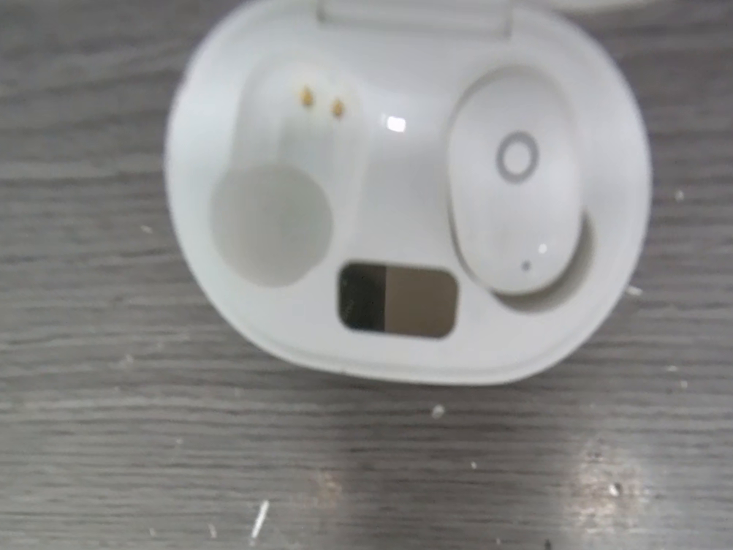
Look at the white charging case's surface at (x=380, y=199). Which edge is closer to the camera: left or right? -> The right edge.
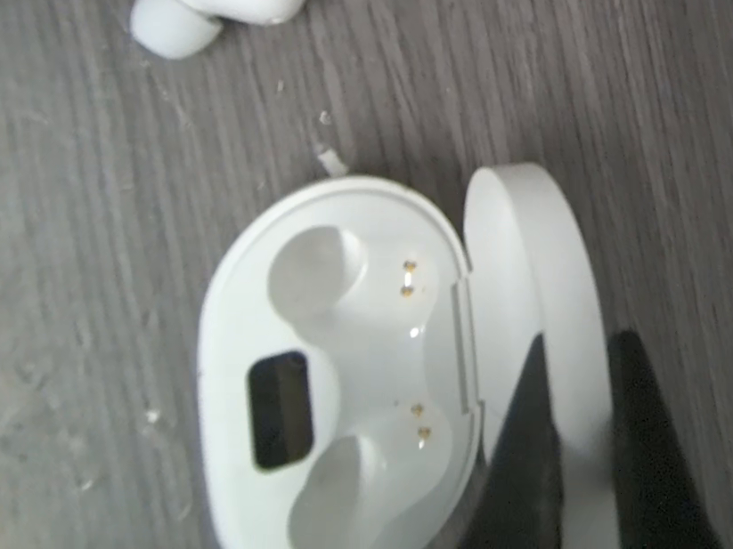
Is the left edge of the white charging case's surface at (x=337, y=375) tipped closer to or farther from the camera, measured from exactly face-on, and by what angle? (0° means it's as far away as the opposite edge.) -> Farther from the camera by 1 deg.
